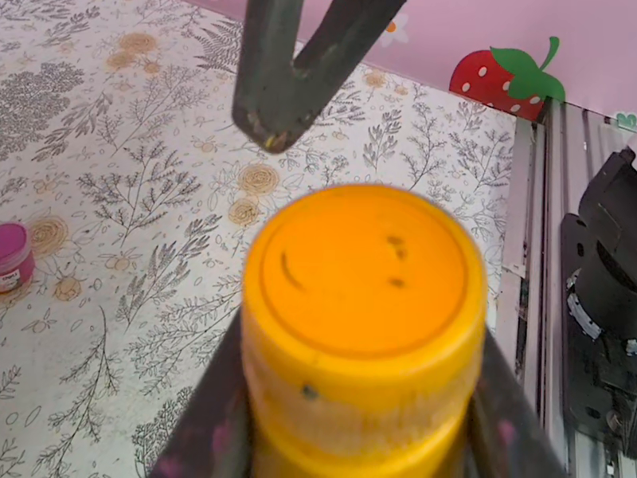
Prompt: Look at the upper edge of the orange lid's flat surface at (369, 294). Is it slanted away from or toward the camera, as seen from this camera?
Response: Away from the camera.

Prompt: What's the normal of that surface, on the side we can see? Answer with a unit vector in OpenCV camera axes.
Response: [-0.03, -0.63, -0.77]

